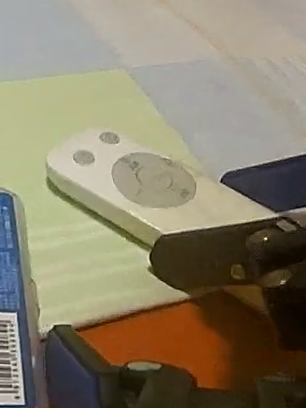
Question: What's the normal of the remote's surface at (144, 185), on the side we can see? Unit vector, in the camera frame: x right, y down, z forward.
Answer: (0.07, -0.72, -0.69)

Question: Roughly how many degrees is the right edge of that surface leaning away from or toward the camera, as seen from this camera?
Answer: away from the camera by 5 degrees

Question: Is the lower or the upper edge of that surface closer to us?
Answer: the lower edge

